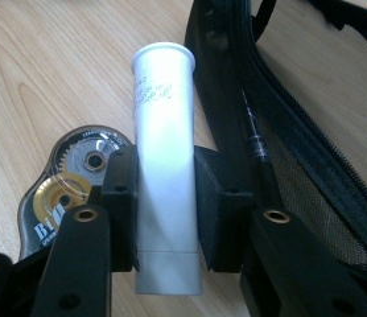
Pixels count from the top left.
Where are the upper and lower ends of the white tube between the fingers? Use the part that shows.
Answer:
[158, 42] and [171, 294]
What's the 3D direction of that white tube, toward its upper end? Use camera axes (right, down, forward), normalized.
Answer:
[-0.07, -0.95, 0.29]
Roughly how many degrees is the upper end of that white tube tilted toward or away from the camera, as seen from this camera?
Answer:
away by 19°
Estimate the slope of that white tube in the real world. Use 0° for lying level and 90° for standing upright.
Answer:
13°
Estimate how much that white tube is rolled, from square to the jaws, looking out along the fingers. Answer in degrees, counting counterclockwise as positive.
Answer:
1
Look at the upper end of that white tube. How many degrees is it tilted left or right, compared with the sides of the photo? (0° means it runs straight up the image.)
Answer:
left by 3°
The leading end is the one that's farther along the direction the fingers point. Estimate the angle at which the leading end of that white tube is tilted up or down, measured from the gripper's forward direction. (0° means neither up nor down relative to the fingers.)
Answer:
up by 55°
